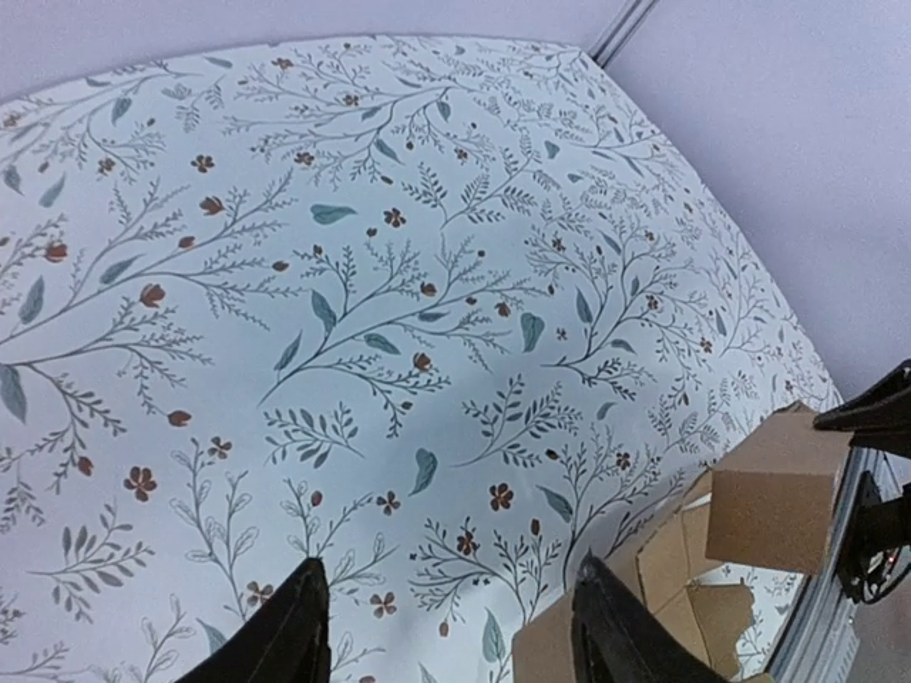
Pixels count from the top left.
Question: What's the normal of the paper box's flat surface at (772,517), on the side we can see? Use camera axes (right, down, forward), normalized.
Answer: [-0.80, 0.02, -0.60]

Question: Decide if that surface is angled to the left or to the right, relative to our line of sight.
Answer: left

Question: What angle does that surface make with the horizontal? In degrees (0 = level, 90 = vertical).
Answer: 81 deg

